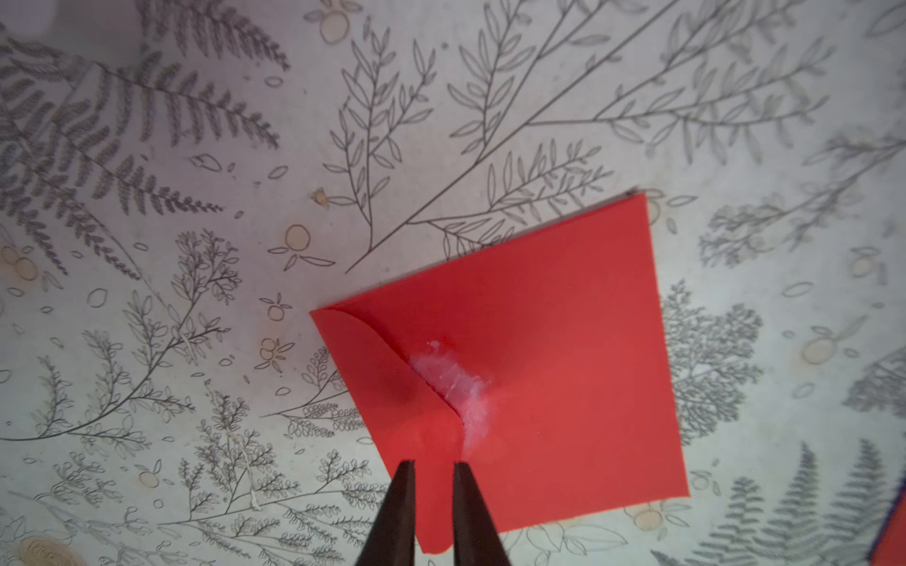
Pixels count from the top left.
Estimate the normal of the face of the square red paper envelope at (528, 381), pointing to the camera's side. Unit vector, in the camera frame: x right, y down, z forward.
[-0.05, 0.29, -0.95]
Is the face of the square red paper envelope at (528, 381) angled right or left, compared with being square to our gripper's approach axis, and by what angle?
left by 5°
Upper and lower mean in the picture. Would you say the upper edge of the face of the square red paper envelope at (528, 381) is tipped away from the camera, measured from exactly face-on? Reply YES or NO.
NO
